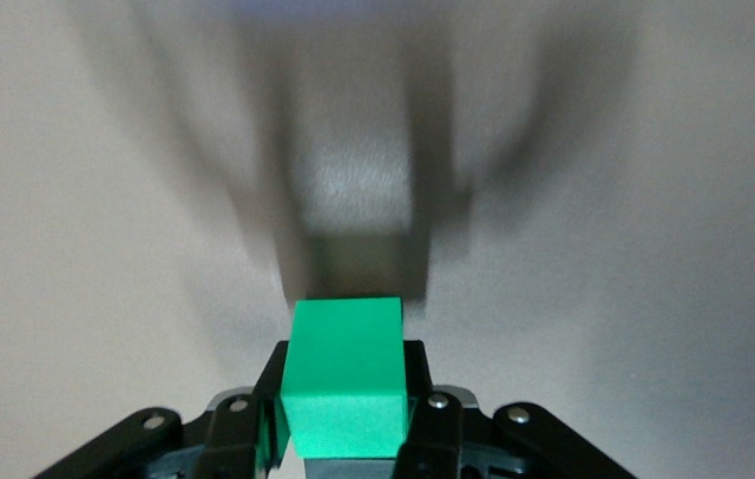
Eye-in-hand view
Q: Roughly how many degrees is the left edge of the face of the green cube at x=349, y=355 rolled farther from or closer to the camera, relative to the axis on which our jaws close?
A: 0 degrees.
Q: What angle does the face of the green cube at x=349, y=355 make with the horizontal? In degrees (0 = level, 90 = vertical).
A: 85 degrees.
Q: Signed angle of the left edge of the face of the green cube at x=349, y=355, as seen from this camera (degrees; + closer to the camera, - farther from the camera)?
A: -4
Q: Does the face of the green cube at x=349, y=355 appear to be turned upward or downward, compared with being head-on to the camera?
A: Upward.
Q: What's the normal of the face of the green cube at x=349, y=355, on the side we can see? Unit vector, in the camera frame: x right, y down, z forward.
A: (-0.02, -0.84, -0.54)
